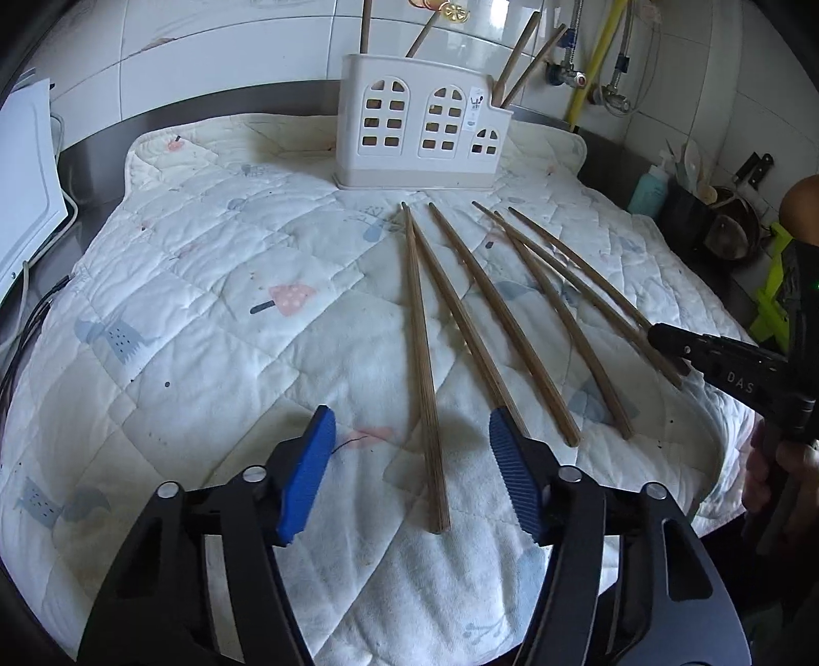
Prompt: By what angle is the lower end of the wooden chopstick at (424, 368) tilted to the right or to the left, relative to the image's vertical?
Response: to the right by 6°

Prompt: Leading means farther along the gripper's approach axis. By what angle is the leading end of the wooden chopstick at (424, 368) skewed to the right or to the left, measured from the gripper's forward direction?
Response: to the left by 4°

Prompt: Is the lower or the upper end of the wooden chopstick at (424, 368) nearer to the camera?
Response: the lower end

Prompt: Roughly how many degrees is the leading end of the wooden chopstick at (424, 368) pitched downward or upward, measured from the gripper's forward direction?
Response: upward by 32°

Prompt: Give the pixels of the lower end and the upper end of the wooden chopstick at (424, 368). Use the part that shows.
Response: (441, 533) and (405, 201)

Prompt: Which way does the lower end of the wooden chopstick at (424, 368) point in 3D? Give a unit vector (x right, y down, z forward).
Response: [0.06, 0.74, -0.67]

